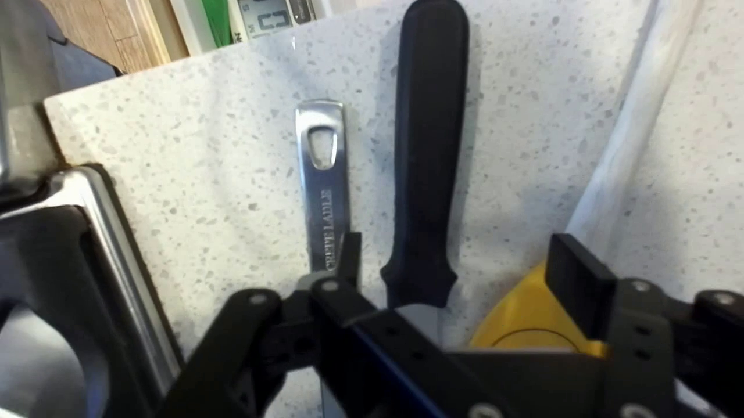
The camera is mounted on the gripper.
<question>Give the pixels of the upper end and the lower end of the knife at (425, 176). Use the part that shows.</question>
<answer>(440, 0) and (411, 340)</answer>
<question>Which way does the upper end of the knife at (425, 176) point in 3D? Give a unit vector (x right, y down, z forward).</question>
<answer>x=0.07, y=-0.99, z=-0.12</answer>
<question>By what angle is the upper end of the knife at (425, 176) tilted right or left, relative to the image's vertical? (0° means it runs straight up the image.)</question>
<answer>5 degrees right</answer>
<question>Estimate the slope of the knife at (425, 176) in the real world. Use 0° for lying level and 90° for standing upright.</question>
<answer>2 degrees</answer>
